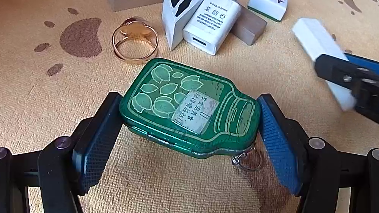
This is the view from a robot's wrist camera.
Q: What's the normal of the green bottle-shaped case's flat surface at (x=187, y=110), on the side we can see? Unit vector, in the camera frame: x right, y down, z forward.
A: [0.05, -0.47, -0.88]
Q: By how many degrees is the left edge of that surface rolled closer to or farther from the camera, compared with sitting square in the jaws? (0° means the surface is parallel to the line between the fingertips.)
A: closer by 2°
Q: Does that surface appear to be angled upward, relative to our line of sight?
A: yes
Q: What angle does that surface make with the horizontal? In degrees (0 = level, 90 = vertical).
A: 8°
